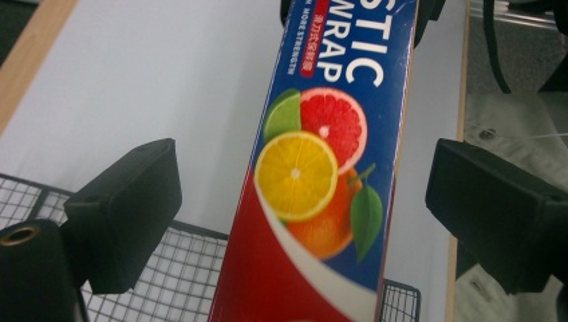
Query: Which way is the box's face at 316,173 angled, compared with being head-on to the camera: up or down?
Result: Up.
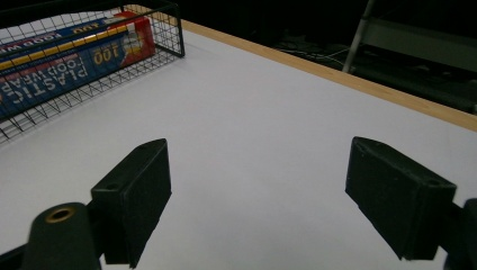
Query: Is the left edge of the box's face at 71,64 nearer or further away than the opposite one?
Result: Nearer.
